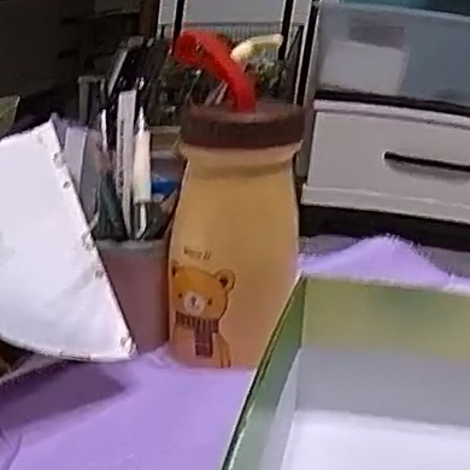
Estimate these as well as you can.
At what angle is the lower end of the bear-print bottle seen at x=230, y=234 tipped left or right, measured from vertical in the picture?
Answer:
4 degrees left
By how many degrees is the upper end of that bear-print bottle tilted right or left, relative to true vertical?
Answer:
0 degrees
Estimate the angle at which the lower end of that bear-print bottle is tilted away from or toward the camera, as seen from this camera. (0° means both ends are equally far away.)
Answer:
13 degrees away from the camera
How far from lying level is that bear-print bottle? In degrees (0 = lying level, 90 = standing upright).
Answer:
84 degrees
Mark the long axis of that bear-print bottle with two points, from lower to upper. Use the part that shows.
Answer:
x=225, y=367 and x=241, y=102
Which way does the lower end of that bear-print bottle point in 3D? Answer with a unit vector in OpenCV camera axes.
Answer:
[-0.02, 0.98, 0.21]
